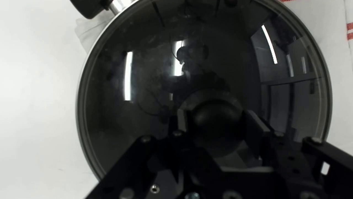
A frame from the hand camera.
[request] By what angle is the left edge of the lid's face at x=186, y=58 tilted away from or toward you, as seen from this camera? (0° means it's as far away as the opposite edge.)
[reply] 3 deg toward
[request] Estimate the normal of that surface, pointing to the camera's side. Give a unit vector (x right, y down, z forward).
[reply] (0.00, 0.16, -0.99)
